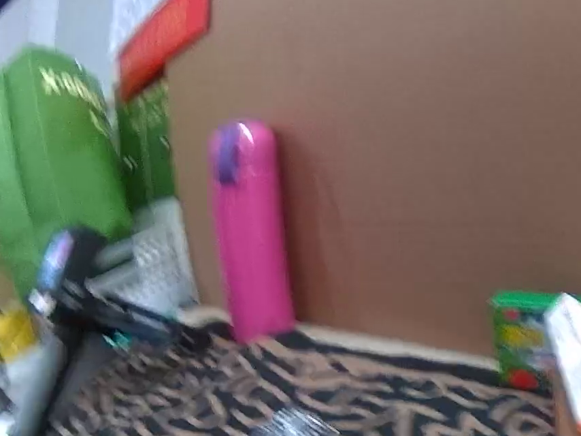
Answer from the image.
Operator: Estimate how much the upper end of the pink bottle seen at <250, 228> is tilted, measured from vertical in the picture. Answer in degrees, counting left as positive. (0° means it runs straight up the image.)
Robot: 6
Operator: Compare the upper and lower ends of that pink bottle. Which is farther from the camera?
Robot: lower
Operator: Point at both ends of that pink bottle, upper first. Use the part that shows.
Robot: <242, 120> and <267, 336>
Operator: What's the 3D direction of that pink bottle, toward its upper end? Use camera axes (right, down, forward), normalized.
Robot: (-0.13, -0.98, -0.17)
